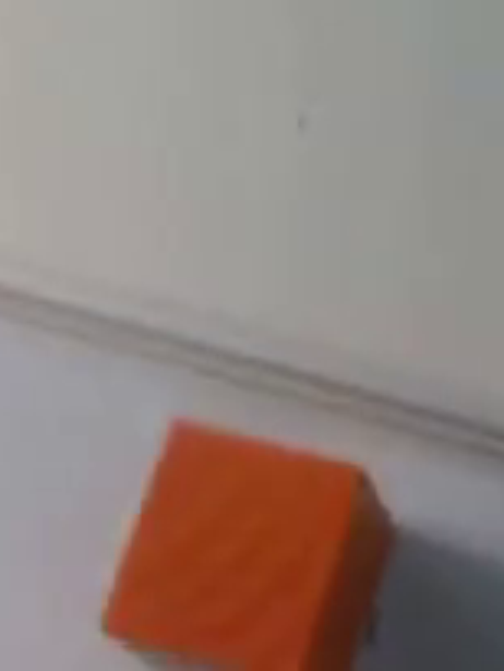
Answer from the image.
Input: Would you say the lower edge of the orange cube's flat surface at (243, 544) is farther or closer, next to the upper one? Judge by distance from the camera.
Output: closer
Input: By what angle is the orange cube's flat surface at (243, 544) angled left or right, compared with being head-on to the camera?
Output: 12 degrees left
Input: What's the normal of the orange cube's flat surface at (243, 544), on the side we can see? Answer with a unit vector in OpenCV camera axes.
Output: (-0.20, -0.32, -0.93)
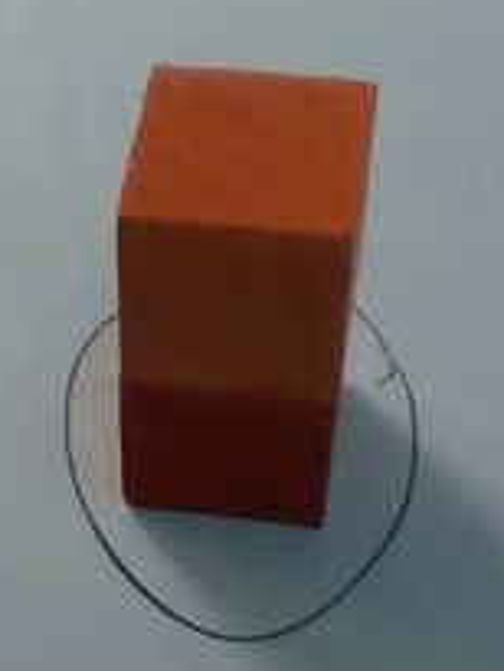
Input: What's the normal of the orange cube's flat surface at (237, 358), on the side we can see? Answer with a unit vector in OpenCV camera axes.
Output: (-0.14, 0.74, -0.66)
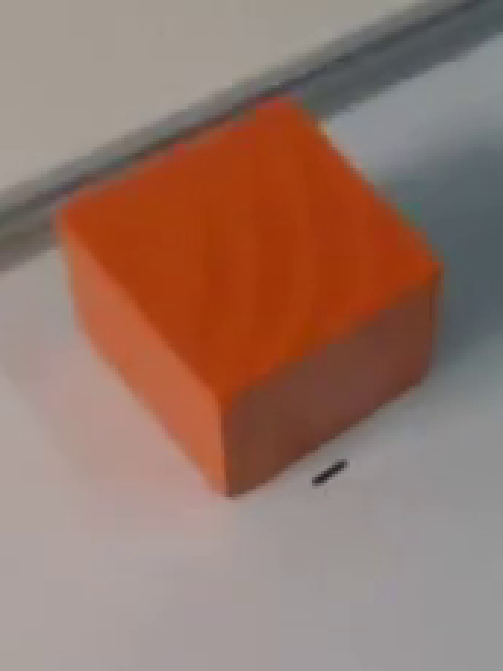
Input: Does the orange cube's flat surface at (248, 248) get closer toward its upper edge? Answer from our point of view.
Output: no
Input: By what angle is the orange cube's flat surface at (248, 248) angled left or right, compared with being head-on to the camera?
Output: 3 degrees left
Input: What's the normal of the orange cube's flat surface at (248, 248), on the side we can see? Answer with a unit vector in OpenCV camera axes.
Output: (-0.04, -0.50, -0.87)
